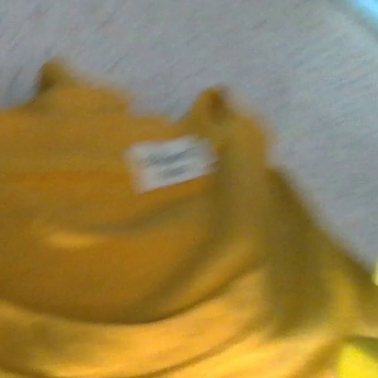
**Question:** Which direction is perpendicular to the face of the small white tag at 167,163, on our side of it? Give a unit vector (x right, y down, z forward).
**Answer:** [0.64, -0.45, -0.62]

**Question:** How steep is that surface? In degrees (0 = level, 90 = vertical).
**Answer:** 11 deg

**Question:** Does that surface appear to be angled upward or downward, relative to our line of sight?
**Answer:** up

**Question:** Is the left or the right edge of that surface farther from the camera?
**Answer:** right

